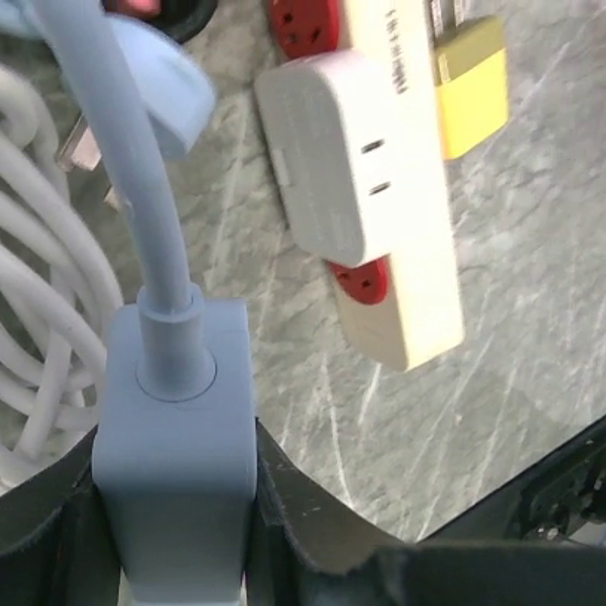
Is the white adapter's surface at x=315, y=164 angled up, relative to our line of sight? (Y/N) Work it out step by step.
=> Normal (right, down, forward): (-0.84, 0.39, -0.39)
Result: N
